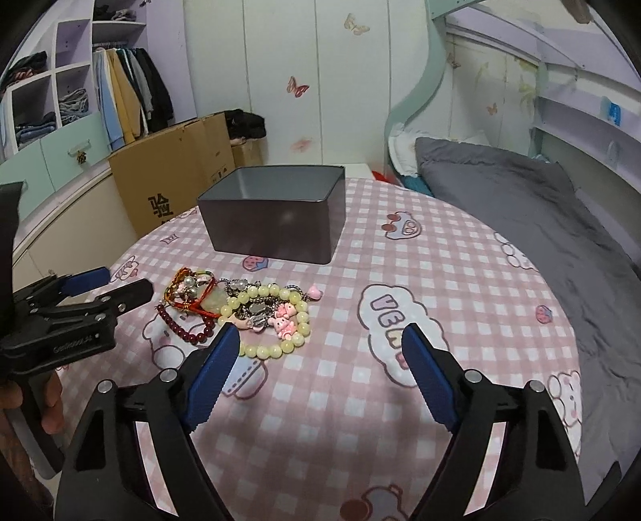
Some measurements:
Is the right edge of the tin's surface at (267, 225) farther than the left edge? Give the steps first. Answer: Normal (right, down, forward): [-0.25, 0.64, -0.73]
Result: No
